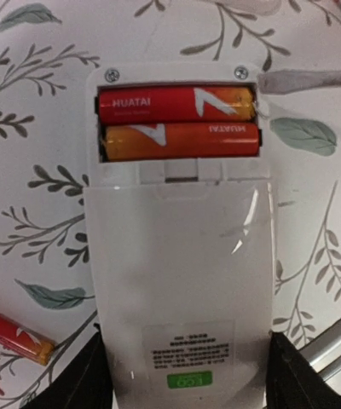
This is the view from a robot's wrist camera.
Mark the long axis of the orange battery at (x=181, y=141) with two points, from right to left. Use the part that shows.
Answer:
(x=259, y=141) and (x=103, y=144)
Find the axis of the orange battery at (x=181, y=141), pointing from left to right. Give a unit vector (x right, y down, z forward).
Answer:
[1.00, -0.03, 0.02]
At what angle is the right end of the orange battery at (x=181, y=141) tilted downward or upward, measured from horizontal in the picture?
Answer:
1 degree upward
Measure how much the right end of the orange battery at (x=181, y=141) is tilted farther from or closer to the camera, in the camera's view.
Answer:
4 degrees farther from the camera
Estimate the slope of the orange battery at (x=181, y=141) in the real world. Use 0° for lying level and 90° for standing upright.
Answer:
2 degrees
